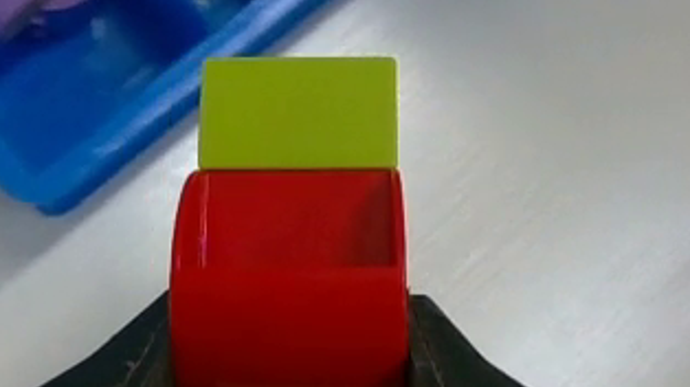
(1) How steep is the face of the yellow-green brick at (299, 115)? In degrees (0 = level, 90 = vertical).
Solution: 19 degrees
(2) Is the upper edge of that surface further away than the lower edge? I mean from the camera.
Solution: yes
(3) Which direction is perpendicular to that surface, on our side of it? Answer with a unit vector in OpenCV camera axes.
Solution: (0.04, -0.37, -0.93)
